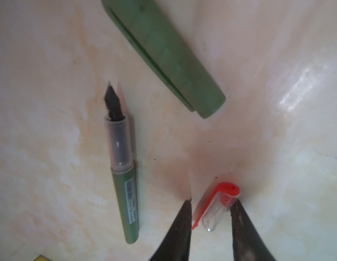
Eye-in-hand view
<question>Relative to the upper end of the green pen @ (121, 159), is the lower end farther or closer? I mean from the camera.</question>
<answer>Farther.</answer>
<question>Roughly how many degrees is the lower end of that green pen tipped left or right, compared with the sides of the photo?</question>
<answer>Right by 9 deg.</answer>
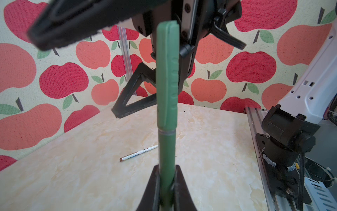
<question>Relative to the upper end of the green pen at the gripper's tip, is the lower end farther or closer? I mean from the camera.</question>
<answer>Farther.</answer>
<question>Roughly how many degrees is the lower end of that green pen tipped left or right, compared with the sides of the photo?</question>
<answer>0 deg.</answer>
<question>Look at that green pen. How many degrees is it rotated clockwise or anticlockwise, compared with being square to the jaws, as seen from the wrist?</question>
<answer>Anticlockwise by 1 deg.</answer>
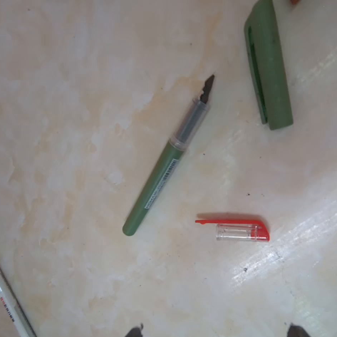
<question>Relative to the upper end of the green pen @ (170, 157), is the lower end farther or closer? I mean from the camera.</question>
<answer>Farther.</answer>
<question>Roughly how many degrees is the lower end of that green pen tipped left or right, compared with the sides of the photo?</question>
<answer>Left by 30 deg.</answer>
